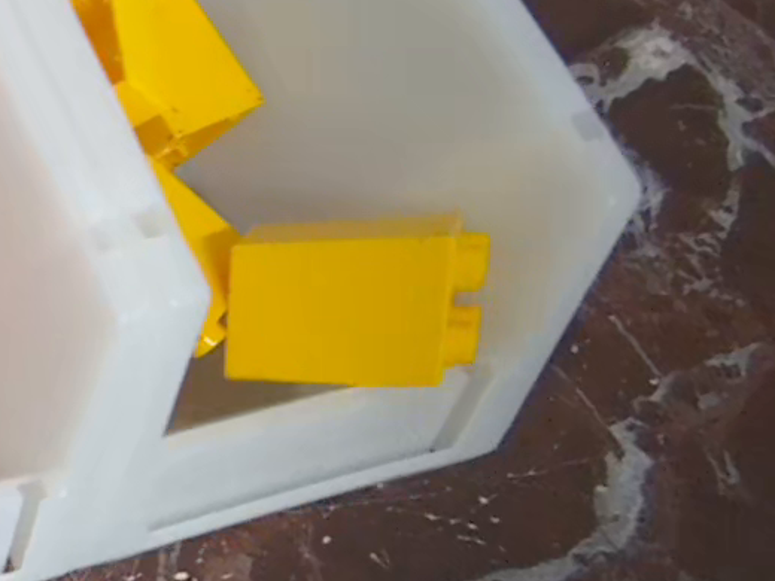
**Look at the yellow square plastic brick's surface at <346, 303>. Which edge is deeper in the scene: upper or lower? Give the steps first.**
Normal (right, down, forward): (-0.08, 0.15, -0.99)
Result: The lower edge.

